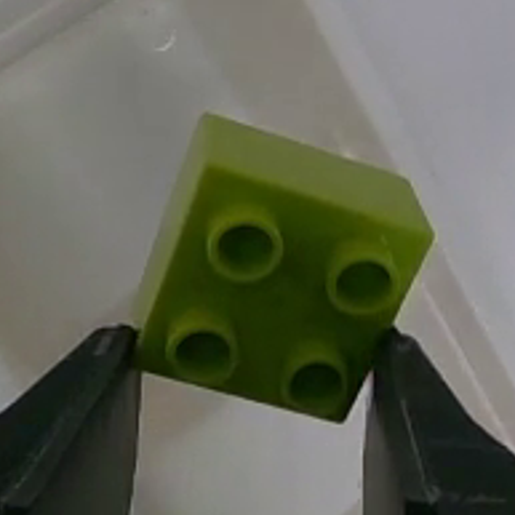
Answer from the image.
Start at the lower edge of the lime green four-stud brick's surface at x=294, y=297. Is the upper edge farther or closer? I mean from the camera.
Closer
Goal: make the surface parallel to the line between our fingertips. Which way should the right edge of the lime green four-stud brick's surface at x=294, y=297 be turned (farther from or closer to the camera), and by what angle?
Turn it 1 degree farther from the camera
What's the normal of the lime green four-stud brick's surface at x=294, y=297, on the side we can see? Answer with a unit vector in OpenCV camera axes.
x=-0.04, y=0.41, z=-0.91
